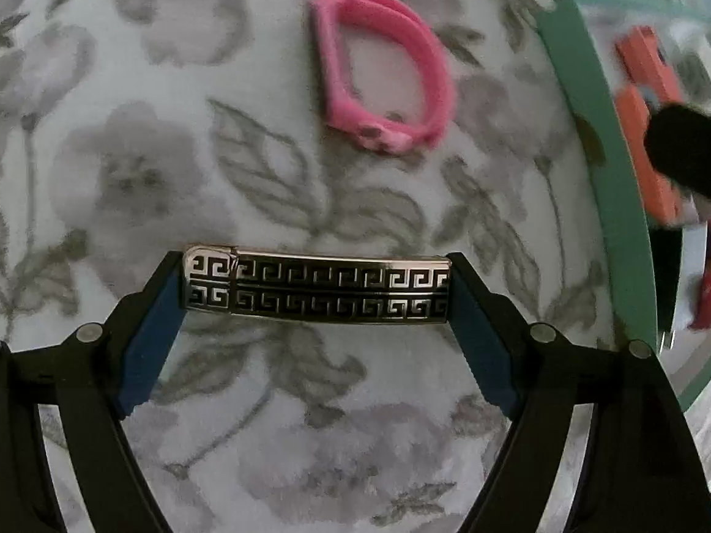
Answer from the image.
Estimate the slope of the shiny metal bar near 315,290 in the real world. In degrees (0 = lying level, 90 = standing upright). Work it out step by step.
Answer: Ends: left 180,272; right 451,296
Axis, right to left (right, down, forward): x=-0.99, y=-0.08, z=-0.12
Up: x=0.20, y=0.06, z=-0.98
Result: 5°
